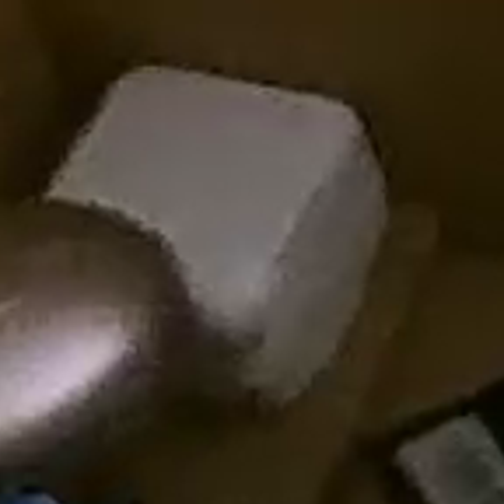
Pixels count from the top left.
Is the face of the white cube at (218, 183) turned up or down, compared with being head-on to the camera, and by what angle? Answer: up by 42 degrees
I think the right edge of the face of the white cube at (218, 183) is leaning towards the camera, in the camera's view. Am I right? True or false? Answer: true
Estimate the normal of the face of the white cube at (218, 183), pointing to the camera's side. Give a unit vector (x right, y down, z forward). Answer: x=-0.24, y=-0.63, z=-0.74
